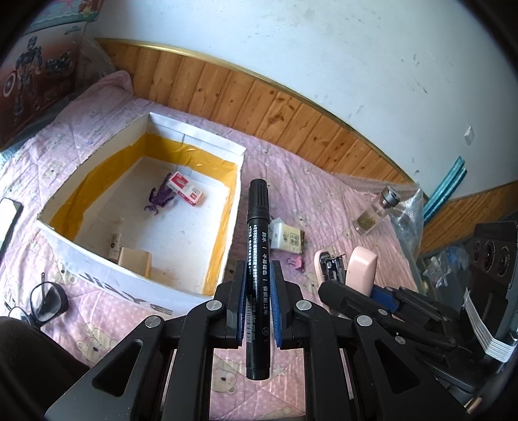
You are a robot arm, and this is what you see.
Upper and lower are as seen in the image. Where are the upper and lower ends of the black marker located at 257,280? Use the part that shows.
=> 258,178 and 257,380
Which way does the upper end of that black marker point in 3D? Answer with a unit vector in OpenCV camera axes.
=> [0.00, -0.87, 0.49]
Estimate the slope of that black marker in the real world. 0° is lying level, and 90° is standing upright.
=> 14°
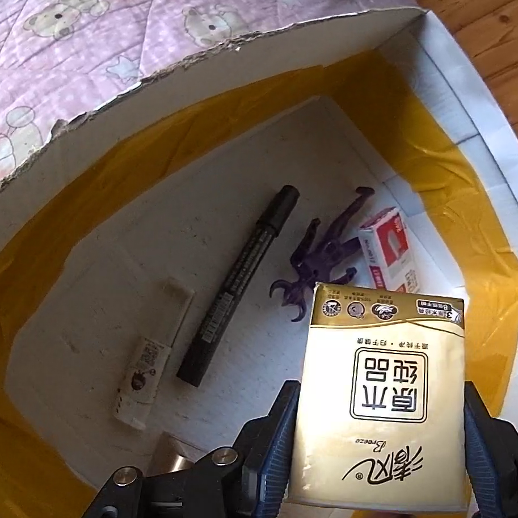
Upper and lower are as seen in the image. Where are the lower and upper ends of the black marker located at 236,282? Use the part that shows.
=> 187,383 and 293,186
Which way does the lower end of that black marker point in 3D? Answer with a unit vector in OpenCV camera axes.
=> [-0.46, 0.81, -0.38]
